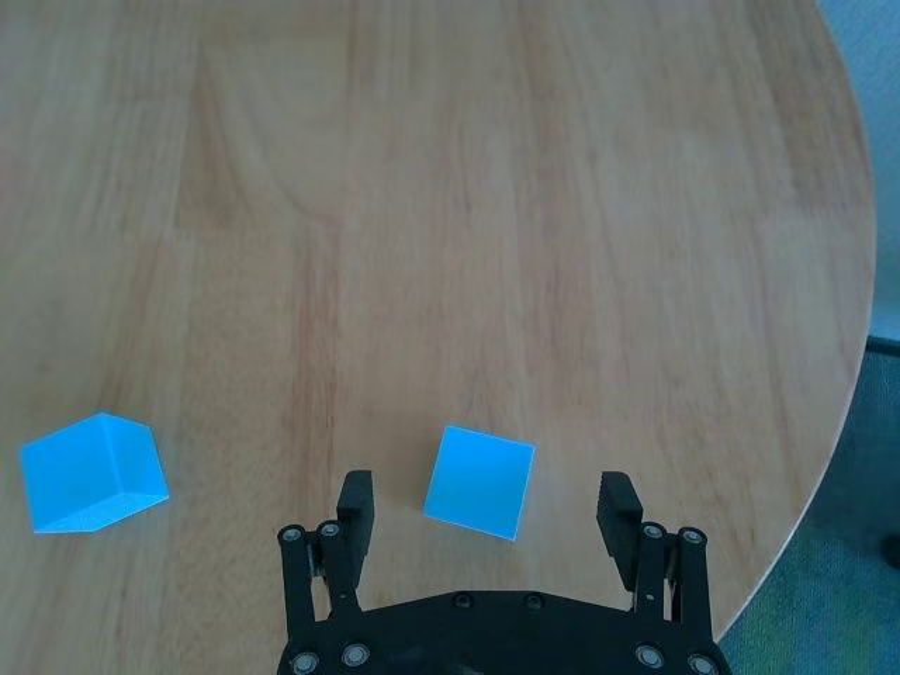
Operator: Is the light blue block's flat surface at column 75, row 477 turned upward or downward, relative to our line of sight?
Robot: up
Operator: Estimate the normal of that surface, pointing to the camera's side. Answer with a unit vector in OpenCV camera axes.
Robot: x=-0.02, y=-0.33, z=-0.94
